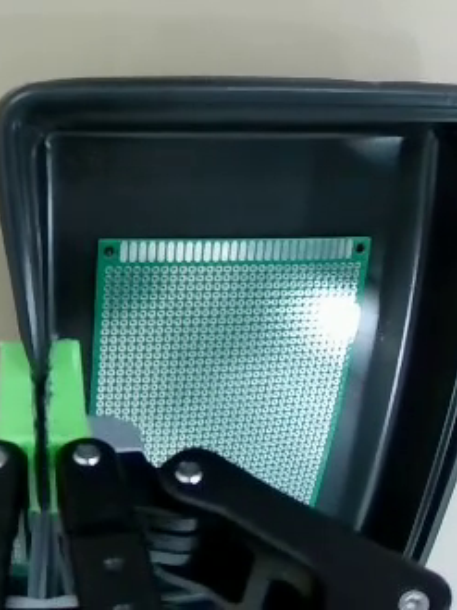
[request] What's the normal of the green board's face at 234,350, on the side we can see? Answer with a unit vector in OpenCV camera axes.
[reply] [0.34, 0.37, -0.87]
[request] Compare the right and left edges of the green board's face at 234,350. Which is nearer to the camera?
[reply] Left
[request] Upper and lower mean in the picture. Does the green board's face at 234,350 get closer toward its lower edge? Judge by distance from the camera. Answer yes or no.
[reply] No
